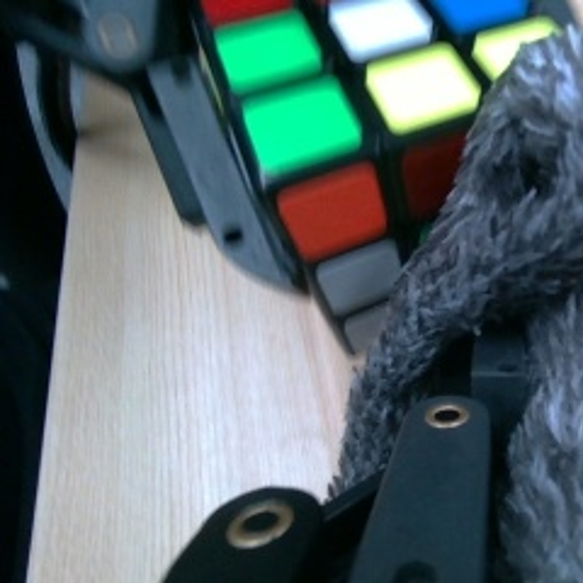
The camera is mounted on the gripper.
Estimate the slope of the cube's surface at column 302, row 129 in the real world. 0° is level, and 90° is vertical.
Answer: 6°
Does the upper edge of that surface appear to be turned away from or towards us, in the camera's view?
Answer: Away from us
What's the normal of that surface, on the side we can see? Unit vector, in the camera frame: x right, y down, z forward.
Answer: (-0.24, -0.49, -0.84)
